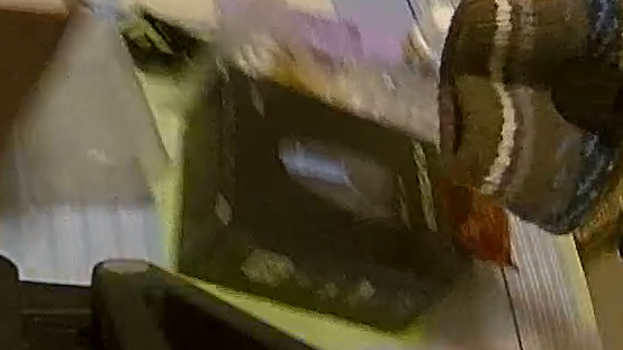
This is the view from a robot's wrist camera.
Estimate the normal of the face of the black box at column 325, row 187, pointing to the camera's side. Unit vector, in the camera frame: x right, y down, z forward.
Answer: x=0.55, y=-0.52, z=-0.65
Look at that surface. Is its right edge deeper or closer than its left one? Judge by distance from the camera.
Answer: deeper
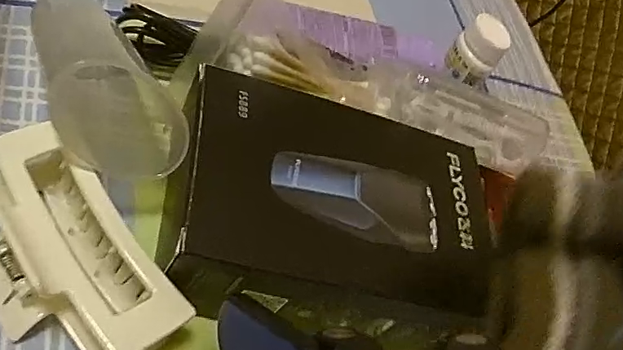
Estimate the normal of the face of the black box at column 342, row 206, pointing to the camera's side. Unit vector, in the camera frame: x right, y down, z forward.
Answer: x=0.43, y=-0.50, z=-0.75
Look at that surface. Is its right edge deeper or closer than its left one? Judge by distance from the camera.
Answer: deeper
